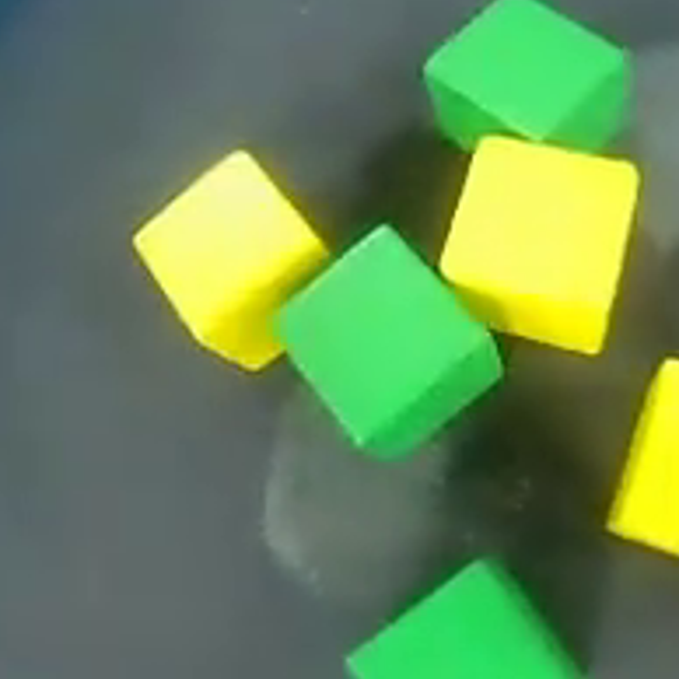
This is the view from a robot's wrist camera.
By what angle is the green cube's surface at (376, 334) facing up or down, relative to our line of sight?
15 degrees up
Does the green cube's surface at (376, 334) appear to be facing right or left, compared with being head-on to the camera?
left
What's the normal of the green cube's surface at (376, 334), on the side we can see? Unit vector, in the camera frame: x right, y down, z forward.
(-0.31, -0.24, -0.92)
